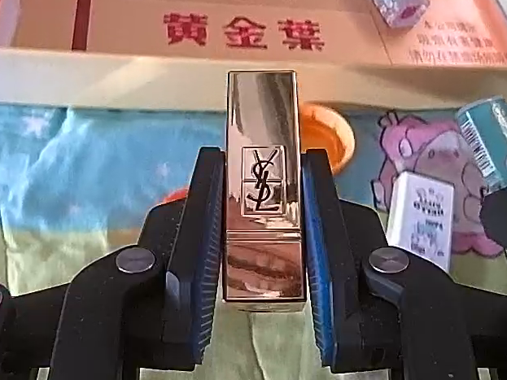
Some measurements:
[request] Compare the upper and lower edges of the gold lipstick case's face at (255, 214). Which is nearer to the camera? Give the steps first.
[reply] Normal (right, down, forward): x=-0.02, y=-0.26, z=-0.97
Result: lower
